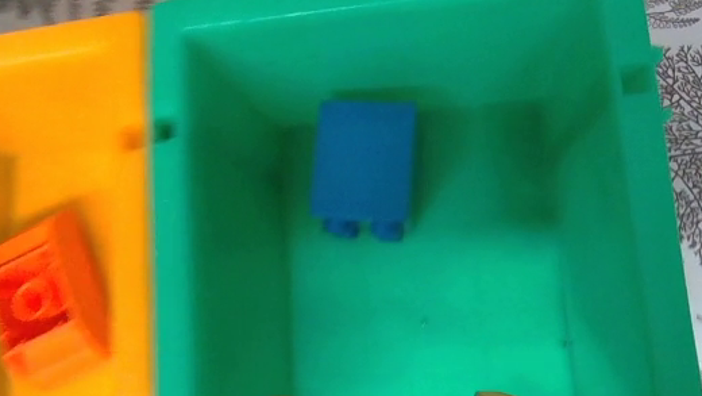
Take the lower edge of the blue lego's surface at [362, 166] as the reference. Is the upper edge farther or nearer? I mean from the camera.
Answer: farther
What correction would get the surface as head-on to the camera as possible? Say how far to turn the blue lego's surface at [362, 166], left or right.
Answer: turn it right by 9°
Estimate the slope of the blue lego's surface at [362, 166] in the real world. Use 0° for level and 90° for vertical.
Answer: 2°
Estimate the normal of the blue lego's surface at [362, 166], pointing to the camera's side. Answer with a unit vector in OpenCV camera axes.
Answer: x=-0.17, y=-0.15, z=-0.97
